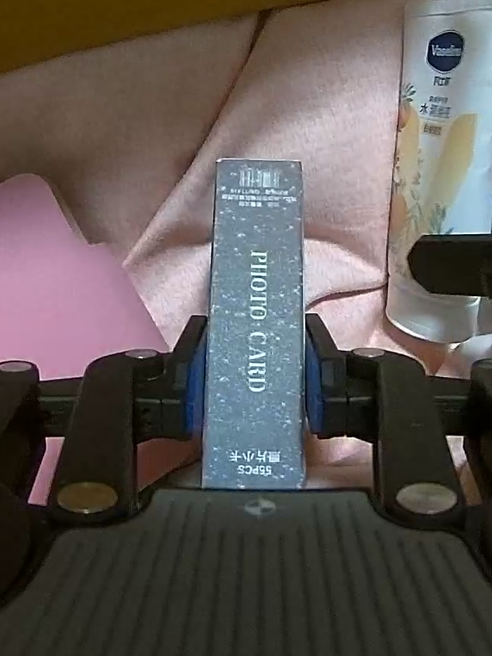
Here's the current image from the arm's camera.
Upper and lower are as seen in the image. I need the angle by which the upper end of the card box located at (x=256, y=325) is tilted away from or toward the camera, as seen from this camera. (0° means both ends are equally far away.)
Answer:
away from the camera by 19 degrees
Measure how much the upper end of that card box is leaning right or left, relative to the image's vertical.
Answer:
right by 2 degrees
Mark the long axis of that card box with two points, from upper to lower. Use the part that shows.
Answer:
(x=261, y=159) and (x=252, y=489)
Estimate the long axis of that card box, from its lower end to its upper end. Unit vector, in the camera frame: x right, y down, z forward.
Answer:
x=0.03, y=-0.95, z=0.30
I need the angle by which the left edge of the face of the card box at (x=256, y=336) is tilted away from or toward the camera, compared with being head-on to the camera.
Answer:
toward the camera by 3 degrees
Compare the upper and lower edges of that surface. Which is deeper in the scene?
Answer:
the upper edge
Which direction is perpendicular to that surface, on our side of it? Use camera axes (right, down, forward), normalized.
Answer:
x=0.03, y=-0.29, z=-0.96
